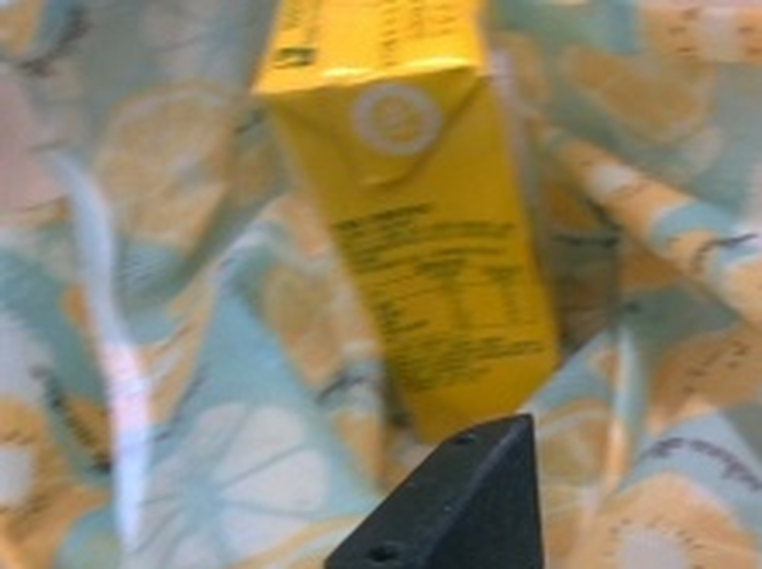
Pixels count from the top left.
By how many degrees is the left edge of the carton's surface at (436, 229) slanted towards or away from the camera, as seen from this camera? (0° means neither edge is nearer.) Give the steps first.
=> Normal (right, down, forward): x=-0.14, y=0.59, z=-0.80
Result: 7 degrees away
